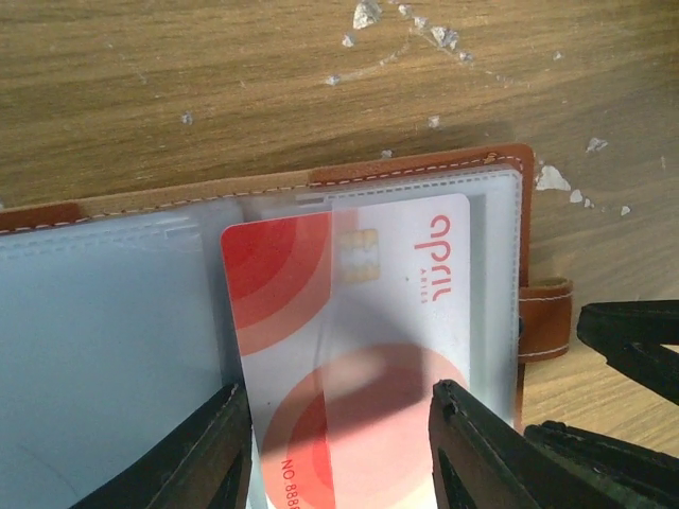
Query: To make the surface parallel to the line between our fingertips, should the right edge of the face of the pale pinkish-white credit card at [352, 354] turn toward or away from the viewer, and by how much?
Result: turn it toward the viewer by 16°
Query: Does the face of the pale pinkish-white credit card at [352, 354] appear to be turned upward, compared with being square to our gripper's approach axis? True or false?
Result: true
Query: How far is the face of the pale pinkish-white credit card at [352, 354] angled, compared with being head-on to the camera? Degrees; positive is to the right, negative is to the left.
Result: 20
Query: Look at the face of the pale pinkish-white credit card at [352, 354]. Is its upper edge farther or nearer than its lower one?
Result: nearer
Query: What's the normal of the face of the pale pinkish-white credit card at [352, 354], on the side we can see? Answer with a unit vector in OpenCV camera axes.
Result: x=0.28, y=0.22, z=-0.93
